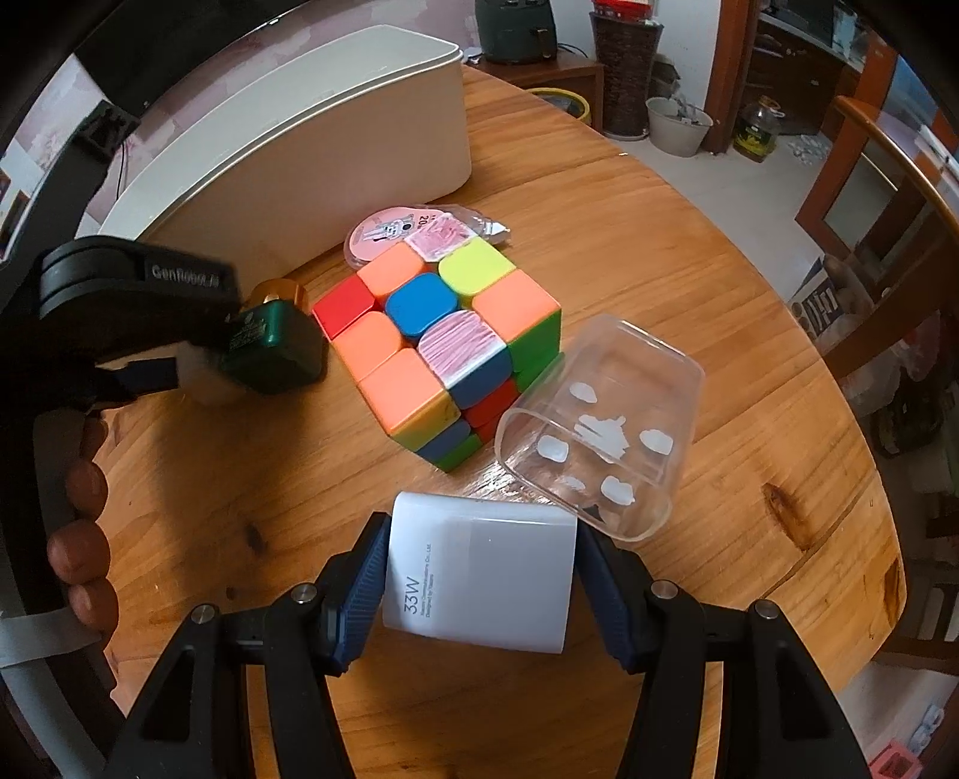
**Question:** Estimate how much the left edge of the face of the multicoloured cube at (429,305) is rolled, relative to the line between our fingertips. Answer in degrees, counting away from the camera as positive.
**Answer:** 9

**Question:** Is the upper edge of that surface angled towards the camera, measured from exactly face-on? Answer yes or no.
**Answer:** no

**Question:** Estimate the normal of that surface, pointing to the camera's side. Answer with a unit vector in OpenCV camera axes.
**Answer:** [-0.17, -0.37, -0.91]

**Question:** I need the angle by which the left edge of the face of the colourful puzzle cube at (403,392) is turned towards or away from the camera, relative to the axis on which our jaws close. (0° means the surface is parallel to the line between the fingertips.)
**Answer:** 9° away from the camera

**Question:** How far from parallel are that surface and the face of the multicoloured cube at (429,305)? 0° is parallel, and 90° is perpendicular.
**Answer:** 0°

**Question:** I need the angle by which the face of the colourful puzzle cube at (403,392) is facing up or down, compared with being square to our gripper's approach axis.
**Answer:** 32° up

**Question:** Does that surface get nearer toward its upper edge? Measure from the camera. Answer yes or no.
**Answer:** no

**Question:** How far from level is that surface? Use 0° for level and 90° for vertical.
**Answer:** 1°

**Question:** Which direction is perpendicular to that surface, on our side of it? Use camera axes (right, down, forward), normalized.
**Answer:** [-0.17, -0.37, -0.91]

